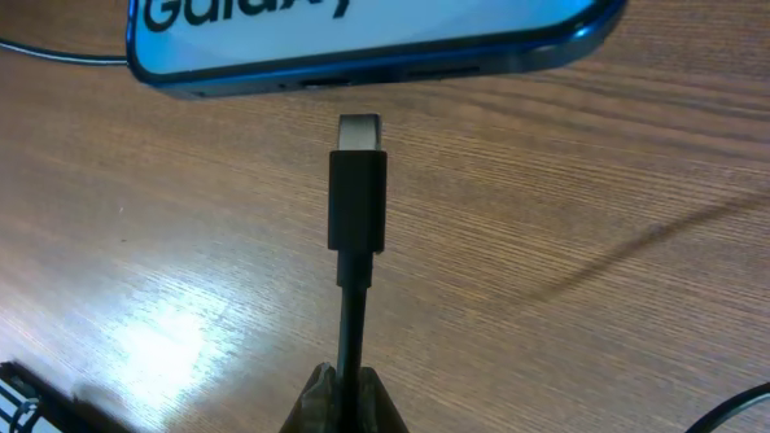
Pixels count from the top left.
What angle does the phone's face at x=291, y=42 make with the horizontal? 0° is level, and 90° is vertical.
4 degrees
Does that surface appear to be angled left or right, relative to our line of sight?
left
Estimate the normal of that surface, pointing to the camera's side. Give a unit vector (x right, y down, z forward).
(-0.31, -0.05, -0.95)
